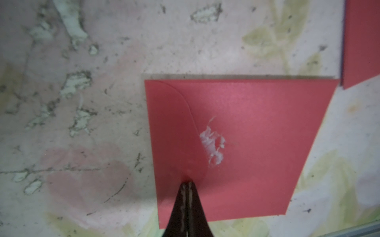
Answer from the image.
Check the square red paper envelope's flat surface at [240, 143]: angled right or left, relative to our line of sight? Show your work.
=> Normal (right, down, forward): (0.11, 0.37, -0.92)
Result: right
